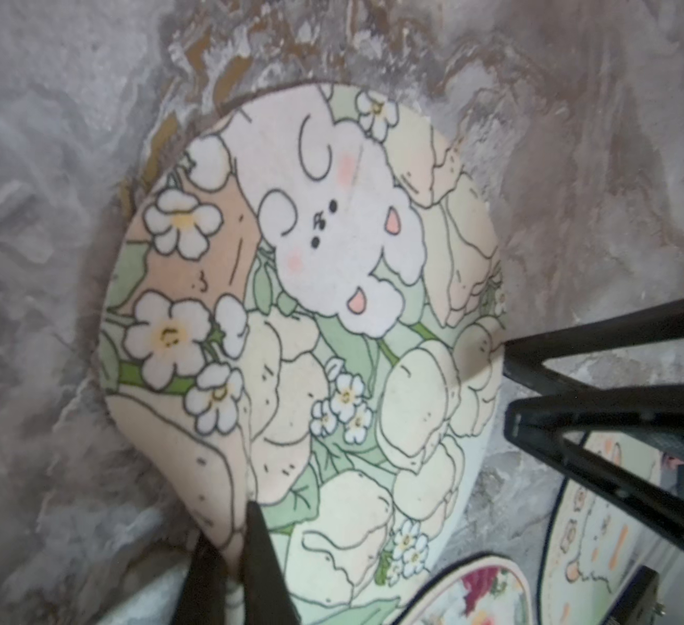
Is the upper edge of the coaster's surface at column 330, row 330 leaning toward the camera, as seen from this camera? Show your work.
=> Normal (right, down, forward): x=0.69, y=0.12, z=-0.71
Result: yes
